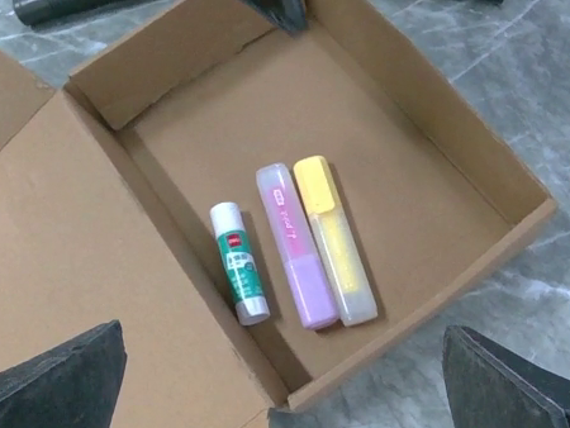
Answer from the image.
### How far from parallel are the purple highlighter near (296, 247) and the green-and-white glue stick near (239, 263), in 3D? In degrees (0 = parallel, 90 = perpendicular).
2 degrees

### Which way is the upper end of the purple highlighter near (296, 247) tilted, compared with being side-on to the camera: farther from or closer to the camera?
farther from the camera

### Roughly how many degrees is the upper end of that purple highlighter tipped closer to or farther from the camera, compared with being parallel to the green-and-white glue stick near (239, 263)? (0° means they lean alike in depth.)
farther from the camera by 2 degrees

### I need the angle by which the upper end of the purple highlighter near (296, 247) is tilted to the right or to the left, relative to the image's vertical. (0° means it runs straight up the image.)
to the left by 19 degrees

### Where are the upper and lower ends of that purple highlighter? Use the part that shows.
(268, 165) and (324, 327)

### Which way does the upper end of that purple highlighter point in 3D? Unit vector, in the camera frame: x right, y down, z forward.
[-0.29, -0.84, 0.45]

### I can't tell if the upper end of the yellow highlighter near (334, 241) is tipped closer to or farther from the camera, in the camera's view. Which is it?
farther from the camera

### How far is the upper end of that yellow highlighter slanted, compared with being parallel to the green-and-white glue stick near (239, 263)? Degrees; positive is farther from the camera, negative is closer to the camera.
-1

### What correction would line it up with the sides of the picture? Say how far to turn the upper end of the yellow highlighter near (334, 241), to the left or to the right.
turn it to the right by 19 degrees

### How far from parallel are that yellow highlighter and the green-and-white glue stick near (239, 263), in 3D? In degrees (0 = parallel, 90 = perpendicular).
2 degrees

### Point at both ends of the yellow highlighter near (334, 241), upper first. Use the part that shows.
(306, 158) and (362, 323)

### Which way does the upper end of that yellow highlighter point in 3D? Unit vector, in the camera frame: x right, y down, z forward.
[-0.27, -0.87, 0.40]

